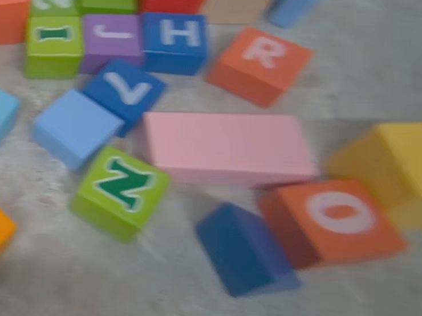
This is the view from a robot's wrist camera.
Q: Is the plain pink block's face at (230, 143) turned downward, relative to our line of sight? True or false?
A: false
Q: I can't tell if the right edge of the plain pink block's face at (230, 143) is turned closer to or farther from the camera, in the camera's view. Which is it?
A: farther from the camera
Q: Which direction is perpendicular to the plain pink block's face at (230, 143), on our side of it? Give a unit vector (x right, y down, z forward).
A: [0.41, -0.49, -0.77]
